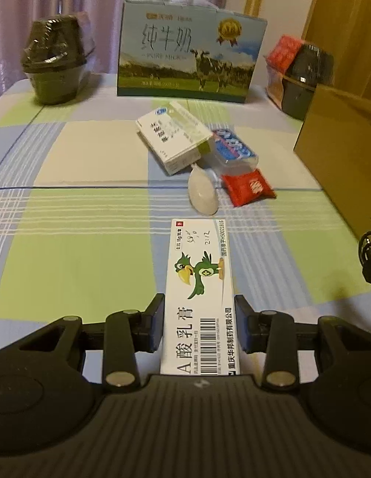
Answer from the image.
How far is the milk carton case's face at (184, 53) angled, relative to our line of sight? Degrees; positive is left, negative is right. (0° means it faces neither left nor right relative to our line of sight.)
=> -8
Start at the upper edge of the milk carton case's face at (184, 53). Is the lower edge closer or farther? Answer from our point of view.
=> Farther
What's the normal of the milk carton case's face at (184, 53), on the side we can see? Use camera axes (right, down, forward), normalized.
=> [0.14, 0.77, -0.62]
